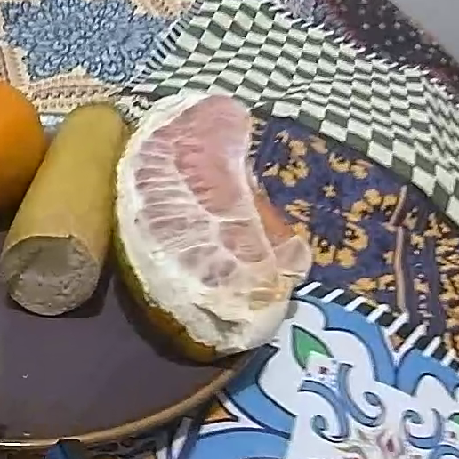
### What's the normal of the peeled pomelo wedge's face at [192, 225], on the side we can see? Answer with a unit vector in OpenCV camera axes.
(0.06, -0.65, -0.75)

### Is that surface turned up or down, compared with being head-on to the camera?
Up.

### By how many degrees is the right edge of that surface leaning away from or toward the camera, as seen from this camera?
Away from the camera by 1 degree.

